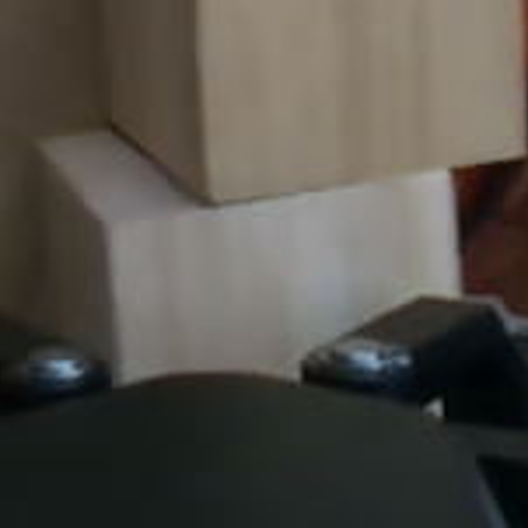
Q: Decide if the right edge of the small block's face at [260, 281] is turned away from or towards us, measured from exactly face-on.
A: Away.
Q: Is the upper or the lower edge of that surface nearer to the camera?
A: Upper.
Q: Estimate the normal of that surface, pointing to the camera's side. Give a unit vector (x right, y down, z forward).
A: [0.31, 0.24, -0.92]
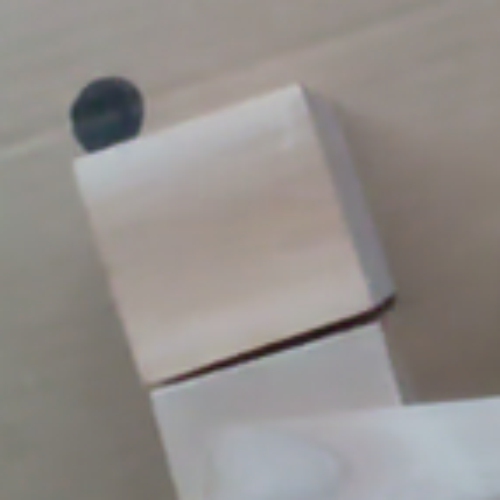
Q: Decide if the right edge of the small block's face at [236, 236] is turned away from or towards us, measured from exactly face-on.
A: Towards.
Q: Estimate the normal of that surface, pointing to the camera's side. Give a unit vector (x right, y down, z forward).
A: [-0.19, 0.03, -0.98]
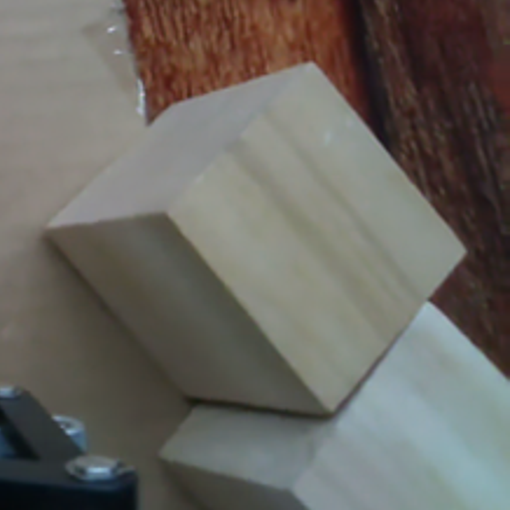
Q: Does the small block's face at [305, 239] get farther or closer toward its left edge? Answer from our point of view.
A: Closer.
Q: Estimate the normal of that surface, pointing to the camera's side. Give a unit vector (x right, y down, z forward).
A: [0.58, -0.07, -0.81]
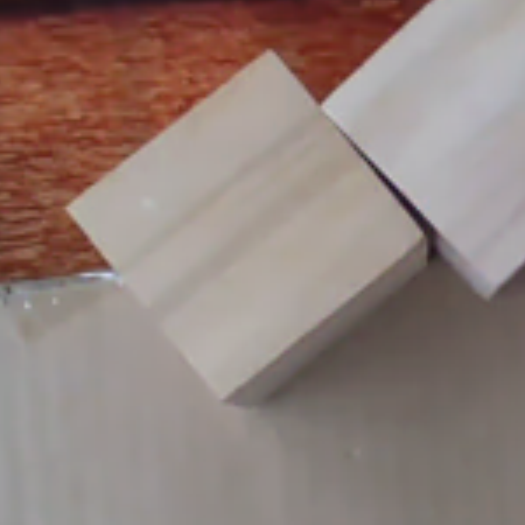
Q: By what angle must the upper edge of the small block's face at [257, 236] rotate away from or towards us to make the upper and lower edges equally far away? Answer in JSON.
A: {"turn": "towards", "degrees": 7}
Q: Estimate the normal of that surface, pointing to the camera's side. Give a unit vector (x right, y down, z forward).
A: [-0.10, -0.10, -0.99]
